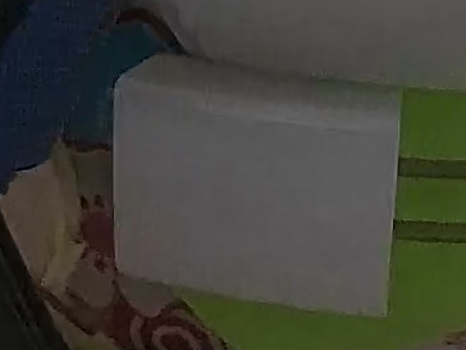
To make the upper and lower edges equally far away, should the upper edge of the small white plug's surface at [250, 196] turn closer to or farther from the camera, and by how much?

turn it farther from the camera by 22°

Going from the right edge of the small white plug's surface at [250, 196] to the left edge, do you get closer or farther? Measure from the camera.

farther

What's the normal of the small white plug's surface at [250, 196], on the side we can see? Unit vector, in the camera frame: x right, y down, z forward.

[-0.24, 0.34, -0.91]

